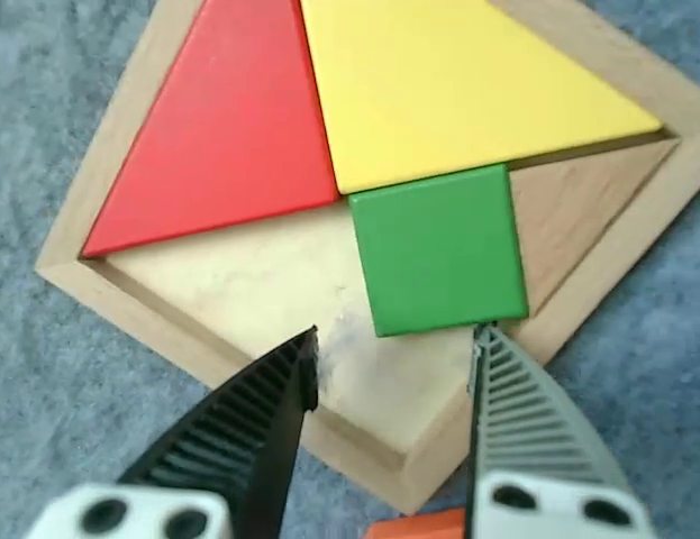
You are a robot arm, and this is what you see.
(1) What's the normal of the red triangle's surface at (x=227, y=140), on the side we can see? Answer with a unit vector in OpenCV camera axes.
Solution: (-0.14, 0.20, -0.97)
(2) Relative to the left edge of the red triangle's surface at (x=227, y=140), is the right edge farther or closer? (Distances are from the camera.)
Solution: closer
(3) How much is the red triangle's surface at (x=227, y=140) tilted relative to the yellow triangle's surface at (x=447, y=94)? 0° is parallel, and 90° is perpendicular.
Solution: 1°
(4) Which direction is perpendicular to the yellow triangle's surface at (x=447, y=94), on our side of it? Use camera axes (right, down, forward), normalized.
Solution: (-0.13, 0.19, -0.97)
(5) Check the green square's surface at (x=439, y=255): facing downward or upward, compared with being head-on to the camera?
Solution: downward
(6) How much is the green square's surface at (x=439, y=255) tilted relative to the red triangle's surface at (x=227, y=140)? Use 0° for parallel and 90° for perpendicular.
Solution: 1°
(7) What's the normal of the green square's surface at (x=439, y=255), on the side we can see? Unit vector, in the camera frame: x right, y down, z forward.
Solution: (-0.13, 0.22, -0.97)
